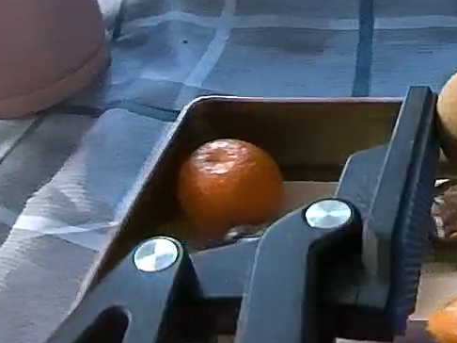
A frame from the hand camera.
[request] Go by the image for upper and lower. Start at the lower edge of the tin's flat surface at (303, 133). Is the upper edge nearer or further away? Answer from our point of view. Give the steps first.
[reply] Normal (right, down, forward): x=-0.29, y=0.63, z=-0.72
Result: nearer
